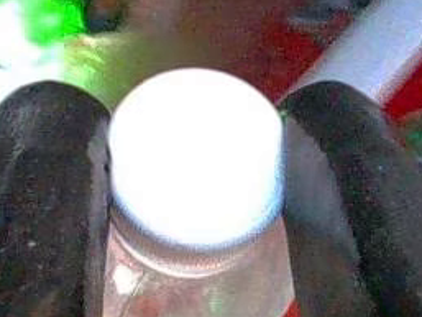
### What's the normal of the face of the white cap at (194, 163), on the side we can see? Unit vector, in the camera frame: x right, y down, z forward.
[0.08, -0.44, -0.90]

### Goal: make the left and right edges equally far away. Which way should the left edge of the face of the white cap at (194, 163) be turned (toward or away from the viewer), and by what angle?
Turn it 4 degrees away from the viewer.

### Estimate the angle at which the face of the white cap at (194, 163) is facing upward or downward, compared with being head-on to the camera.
26 degrees upward.

